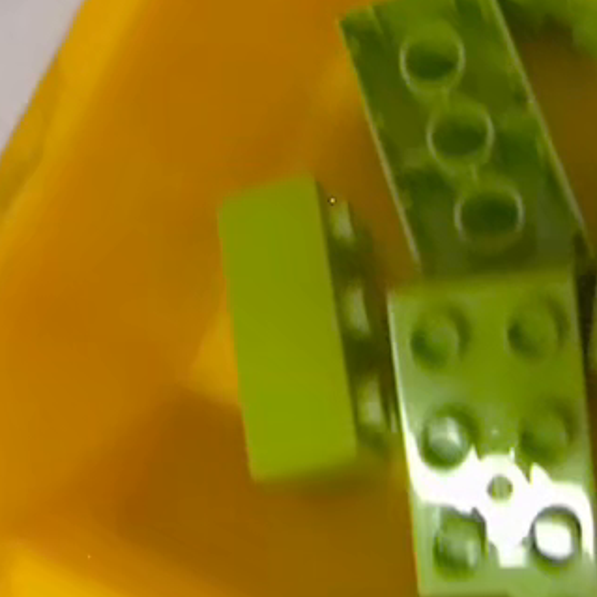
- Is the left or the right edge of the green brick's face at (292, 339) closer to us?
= Right.
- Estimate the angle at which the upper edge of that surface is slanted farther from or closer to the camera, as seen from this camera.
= Farther by 11°.
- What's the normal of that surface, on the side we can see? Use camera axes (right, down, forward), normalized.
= (-0.28, -0.20, -0.94)
